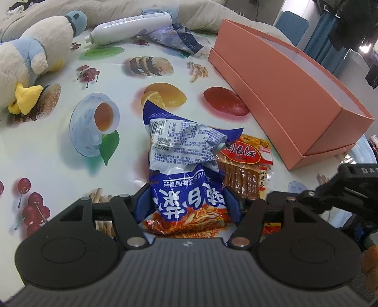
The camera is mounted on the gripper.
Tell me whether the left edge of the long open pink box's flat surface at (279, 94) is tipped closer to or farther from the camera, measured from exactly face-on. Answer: Farther.
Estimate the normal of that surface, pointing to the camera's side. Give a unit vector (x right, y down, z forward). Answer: [-0.93, 0.09, -0.35]
